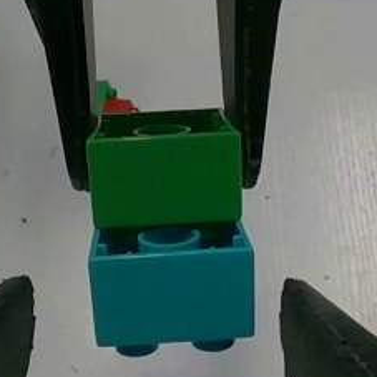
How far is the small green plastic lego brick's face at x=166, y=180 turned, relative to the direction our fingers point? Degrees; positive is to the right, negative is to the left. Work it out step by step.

Normal (right, down, forward): x=0.06, y=0.27, z=-0.96
Fingers: x=0.00, y=-0.74, z=0.67
Result: 4

